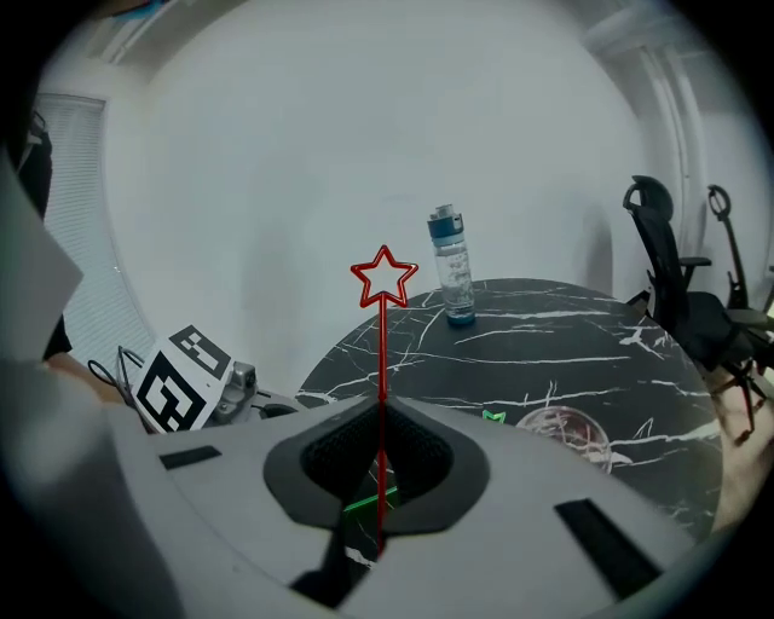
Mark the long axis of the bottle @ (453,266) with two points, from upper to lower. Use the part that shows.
(440,206) and (461,324)
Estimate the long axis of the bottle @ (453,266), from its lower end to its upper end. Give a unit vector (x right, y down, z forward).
[-0.30, -0.85, -0.43]
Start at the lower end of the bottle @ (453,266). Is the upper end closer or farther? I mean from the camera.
Closer
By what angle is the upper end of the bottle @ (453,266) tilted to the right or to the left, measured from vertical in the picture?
To the left by 10°
